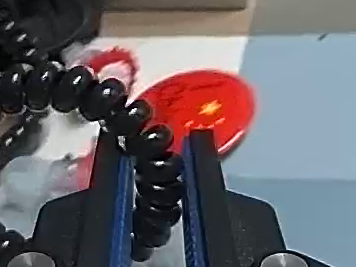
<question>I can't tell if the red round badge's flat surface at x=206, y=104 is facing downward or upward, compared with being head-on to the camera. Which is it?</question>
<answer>Up.</answer>
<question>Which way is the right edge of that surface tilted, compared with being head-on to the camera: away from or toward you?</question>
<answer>Toward.</answer>
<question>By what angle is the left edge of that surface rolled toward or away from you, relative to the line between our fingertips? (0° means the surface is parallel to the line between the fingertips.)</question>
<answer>Away by 14 degrees.</answer>
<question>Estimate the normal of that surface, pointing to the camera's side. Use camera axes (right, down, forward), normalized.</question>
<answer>[-0.23, -0.72, -0.66]</answer>
